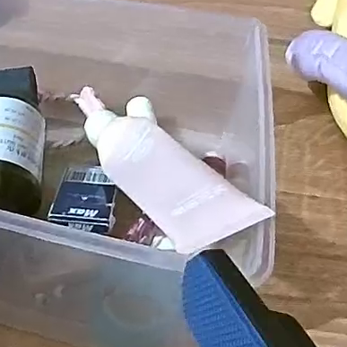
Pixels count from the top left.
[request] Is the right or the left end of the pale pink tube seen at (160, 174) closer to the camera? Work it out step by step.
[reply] Ends: right (242, 254); left (77, 95)
Axis, left to right (right, down, forward): x=0.38, y=0.34, z=-0.86
Result: Right
